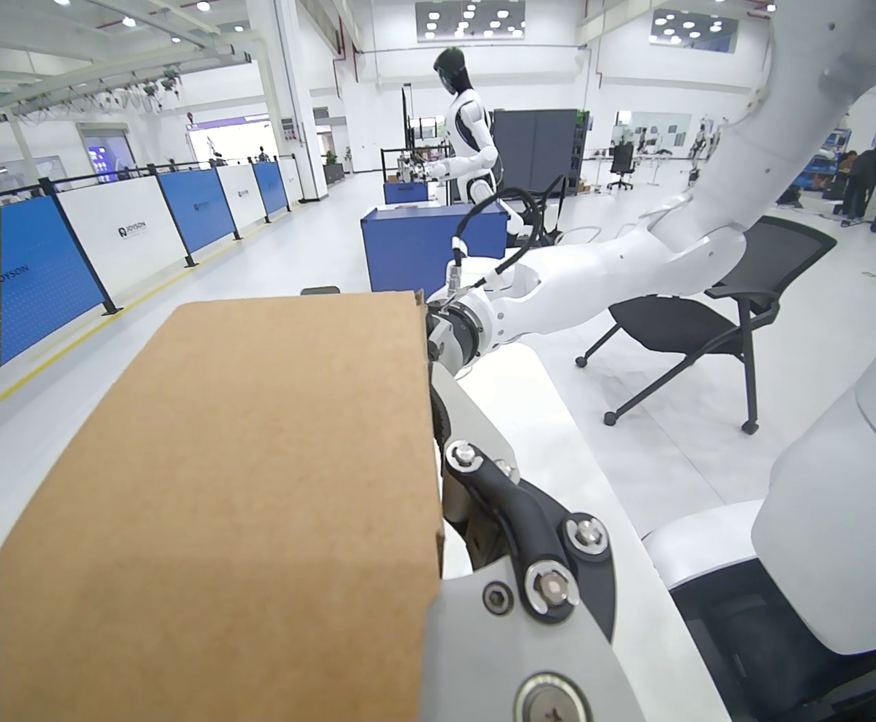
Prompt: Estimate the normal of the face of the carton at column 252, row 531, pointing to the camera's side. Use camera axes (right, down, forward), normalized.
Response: [0.06, -0.69, -0.72]

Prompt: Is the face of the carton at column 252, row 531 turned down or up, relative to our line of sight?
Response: up

